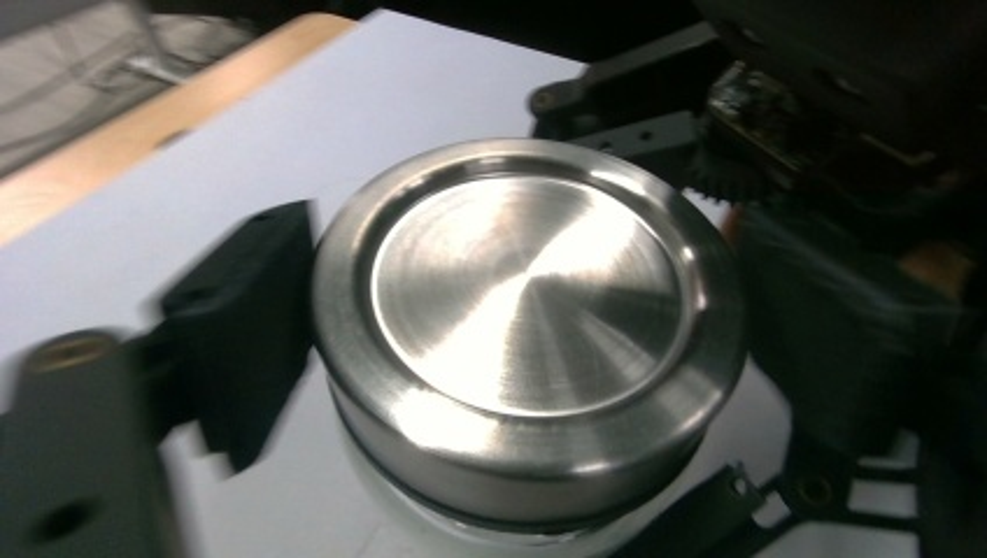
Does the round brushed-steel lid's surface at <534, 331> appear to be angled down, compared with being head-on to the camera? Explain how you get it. Normal (right, down, forward): [-0.01, -0.54, -0.84]
Result: No.
